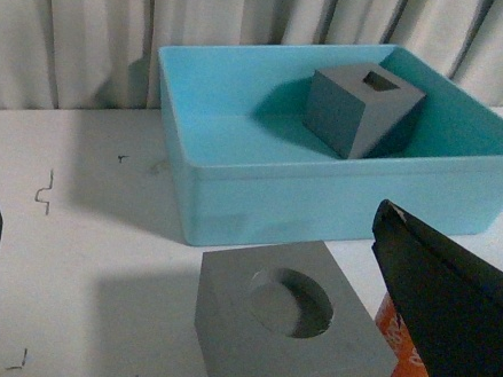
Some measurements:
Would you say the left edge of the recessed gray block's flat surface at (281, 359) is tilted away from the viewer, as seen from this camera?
no
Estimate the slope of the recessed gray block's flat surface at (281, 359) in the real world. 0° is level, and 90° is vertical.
1 deg
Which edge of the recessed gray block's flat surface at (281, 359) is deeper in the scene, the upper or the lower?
the upper edge
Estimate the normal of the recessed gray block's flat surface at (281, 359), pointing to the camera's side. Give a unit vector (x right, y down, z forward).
(0.14, -0.74, -0.66)
